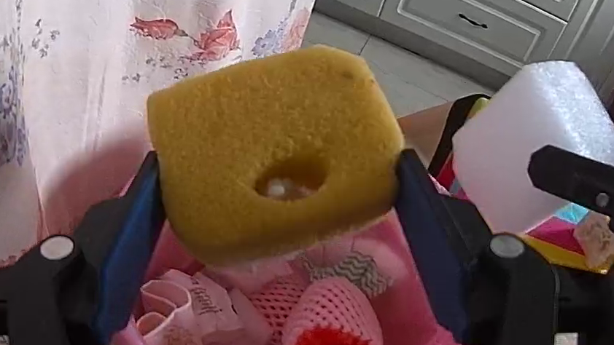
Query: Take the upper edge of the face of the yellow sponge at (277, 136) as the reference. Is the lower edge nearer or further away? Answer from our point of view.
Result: Nearer
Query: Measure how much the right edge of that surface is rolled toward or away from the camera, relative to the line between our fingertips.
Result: Away by 2°
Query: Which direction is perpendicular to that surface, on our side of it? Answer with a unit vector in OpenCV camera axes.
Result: (0.10, -0.34, -0.93)
